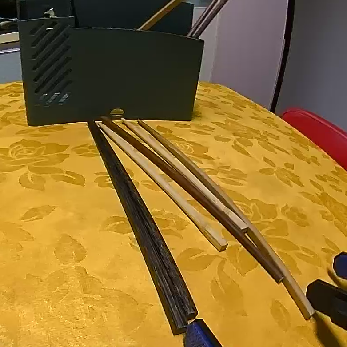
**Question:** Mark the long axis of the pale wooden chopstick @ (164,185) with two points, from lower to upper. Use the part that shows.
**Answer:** (224,250) and (100,125)

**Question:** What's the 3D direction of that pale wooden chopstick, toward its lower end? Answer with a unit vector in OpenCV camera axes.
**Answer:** x=0.55, y=0.51, z=-0.66

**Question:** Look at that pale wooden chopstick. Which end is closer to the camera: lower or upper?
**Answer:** Lower

